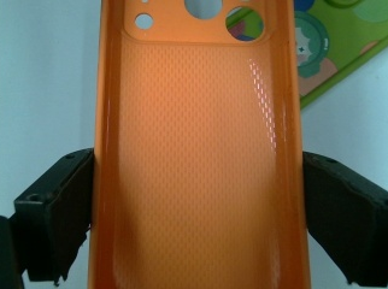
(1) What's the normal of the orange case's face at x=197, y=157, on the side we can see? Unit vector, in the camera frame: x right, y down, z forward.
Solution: (0.10, -0.18, -0.98)
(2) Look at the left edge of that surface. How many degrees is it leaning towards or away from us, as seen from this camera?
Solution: 7° towards
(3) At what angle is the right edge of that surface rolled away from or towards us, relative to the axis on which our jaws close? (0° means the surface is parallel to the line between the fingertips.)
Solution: 0°
